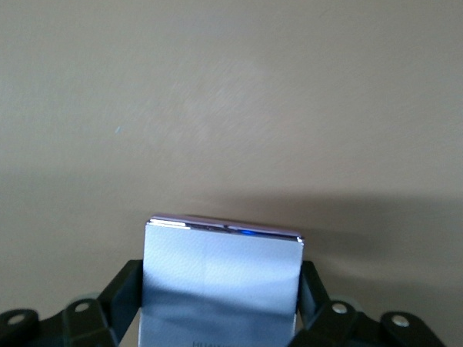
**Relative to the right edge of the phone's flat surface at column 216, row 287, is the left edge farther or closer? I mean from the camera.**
Farther

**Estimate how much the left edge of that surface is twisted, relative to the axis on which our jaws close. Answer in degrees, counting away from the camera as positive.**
3

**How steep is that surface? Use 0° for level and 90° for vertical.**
4 deg

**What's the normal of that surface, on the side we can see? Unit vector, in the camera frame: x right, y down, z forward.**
(-0.09, 0.05, -0.99)

